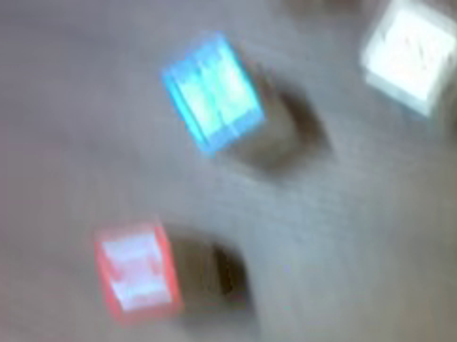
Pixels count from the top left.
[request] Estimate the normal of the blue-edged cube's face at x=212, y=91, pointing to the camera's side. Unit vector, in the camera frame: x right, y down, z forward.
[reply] (-0.52, -0.15, -0.84)
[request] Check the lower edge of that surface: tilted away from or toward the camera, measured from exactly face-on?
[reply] Toward
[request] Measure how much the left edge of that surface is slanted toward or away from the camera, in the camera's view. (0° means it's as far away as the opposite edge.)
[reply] Away by 33 degrees
